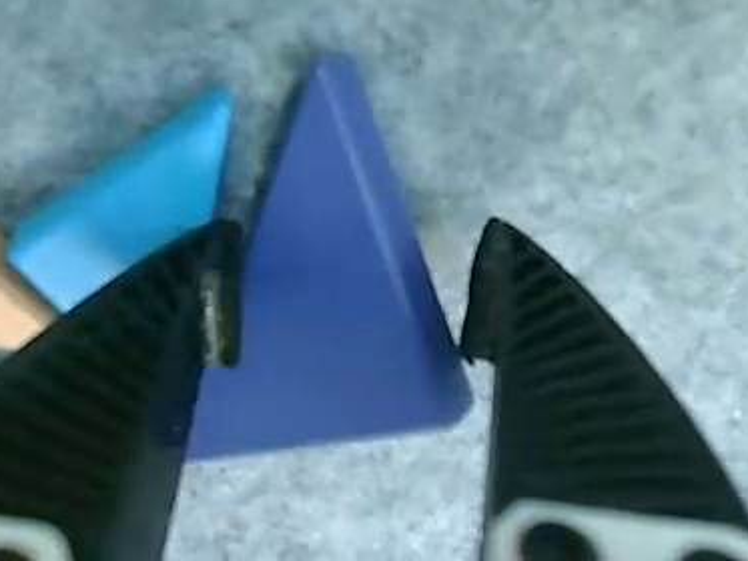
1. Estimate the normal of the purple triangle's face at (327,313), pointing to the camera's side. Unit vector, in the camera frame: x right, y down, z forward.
x=-0.31, y=0.36, z=-0.88
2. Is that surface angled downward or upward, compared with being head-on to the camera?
Down
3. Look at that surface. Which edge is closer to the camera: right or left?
The right edge
